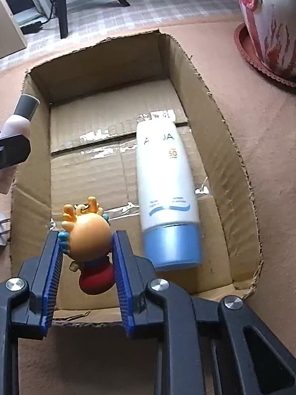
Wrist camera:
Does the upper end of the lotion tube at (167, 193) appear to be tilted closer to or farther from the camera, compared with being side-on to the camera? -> farther
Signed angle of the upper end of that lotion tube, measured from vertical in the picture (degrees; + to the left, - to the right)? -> 10
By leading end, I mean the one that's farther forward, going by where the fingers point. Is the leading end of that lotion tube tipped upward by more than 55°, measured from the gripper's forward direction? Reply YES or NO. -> NO
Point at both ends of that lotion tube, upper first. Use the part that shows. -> (151, 119) and (178, 269)
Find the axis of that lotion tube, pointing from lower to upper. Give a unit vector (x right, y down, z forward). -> (-0.13, -0.88, 0.45)
